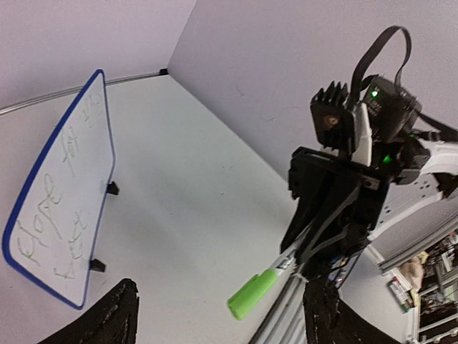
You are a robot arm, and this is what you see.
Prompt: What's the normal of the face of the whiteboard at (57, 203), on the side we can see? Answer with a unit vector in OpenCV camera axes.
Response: [0.98, 0.07, 0.21]

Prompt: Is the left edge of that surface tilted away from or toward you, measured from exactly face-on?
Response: Toward

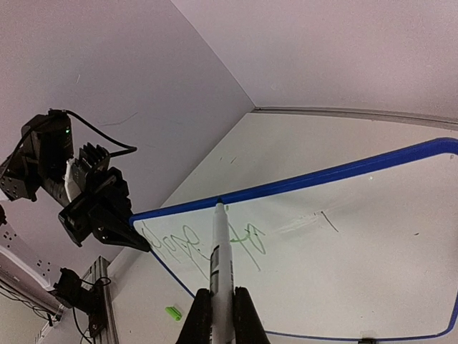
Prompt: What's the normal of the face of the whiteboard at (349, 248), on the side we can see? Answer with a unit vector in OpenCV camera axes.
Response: [-0.43, 0.53, -0.73]

